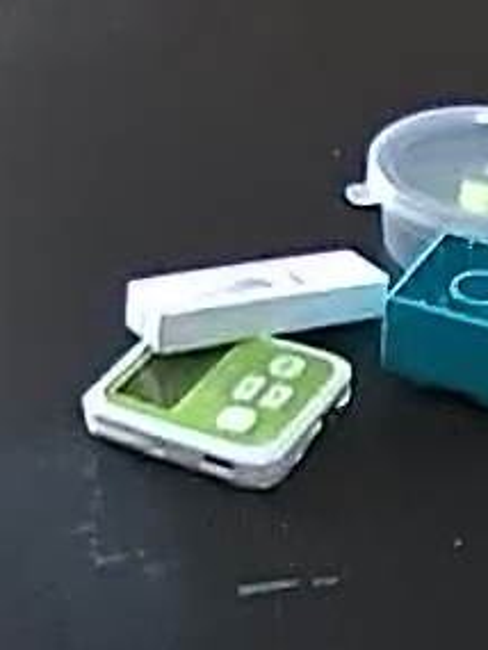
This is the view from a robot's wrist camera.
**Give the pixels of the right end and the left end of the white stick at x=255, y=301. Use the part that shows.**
x=387, y=284 and x=124, y=322

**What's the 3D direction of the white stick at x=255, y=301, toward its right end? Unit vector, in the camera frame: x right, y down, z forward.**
(0.90, -0.12, 0.42)

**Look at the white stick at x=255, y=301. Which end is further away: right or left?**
The right end.

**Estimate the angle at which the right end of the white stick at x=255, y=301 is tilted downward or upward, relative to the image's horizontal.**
Upward by 8 deg.

